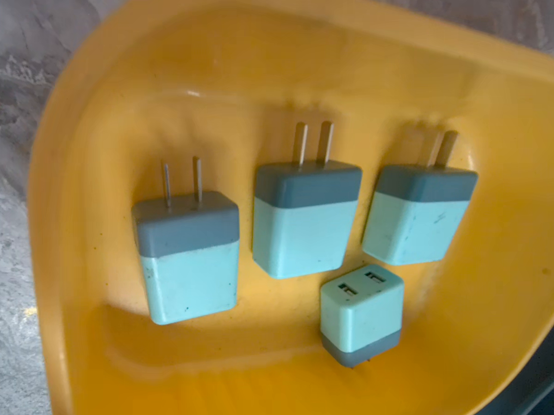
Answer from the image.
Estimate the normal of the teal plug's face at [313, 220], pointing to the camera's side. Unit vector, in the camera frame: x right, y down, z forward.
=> [0.49, 0.25, -0.84]
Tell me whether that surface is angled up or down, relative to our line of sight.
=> down
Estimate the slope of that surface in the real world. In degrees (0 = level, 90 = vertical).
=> 2 degrees
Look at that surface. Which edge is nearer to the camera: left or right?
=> left
